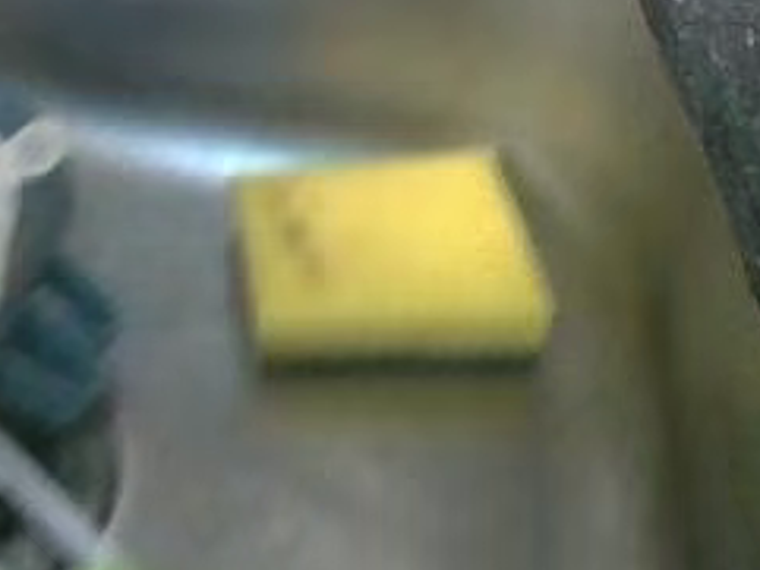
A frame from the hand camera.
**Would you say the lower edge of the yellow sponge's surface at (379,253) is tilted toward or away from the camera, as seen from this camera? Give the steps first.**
Normal (right, down, forward): (0.05, -0.59, -0.81)
Result: Toward the camera.

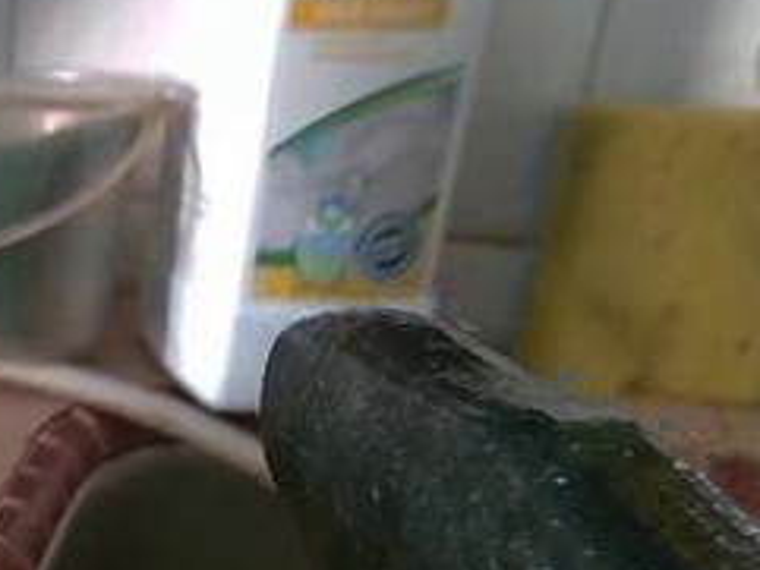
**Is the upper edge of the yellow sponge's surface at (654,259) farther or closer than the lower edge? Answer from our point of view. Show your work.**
Normal (right, down, forward): (0.04, 0.27, -0.96)
Result: Closer.

